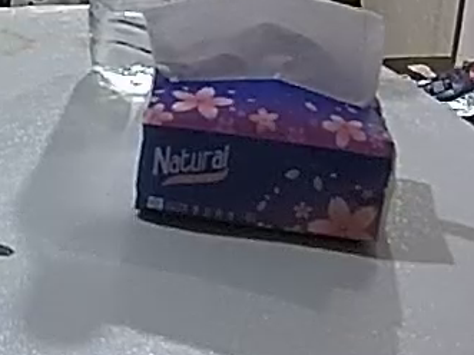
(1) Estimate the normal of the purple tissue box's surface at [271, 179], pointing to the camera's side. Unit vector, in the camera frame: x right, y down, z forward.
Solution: [-0.04, 0.37, -0.93]
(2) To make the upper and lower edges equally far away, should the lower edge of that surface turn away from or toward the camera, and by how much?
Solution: Turn it toward the camera by 22 degrees
